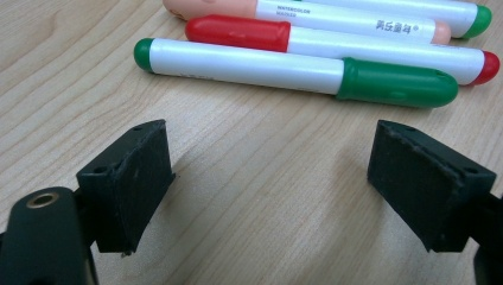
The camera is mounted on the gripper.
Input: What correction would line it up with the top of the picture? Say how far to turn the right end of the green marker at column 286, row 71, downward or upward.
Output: turn it up by 8°
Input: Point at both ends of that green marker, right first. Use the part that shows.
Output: column 456, row 94 and column 134, row 51
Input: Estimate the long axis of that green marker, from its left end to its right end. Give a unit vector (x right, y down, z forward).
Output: [0.98, 0.16, -0.08]
